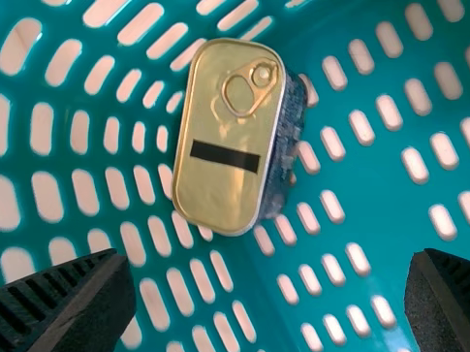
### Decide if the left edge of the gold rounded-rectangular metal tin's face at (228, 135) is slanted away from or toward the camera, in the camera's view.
away

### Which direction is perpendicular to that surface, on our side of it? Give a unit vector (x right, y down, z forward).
x=-0.45, y=0.02, z=-0.90

